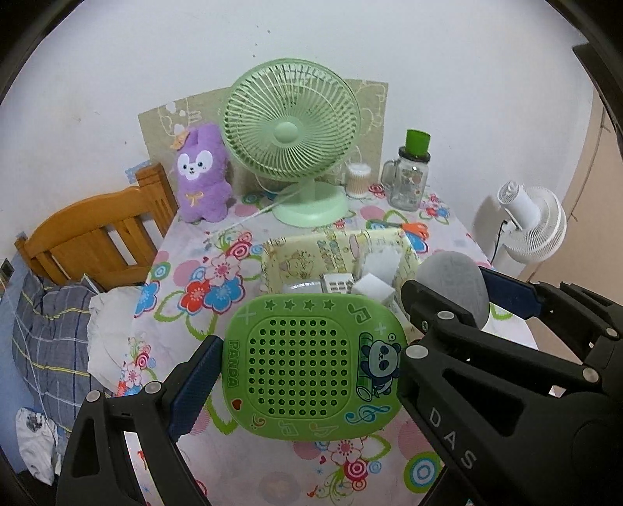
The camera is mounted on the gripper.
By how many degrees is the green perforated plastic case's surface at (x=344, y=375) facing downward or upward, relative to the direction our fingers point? 37° up
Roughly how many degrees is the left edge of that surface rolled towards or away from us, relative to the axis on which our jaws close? 1° away
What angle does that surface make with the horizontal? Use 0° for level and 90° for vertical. 20°
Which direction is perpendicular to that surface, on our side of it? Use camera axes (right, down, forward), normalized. [-0.02, -0.44, -0.90]
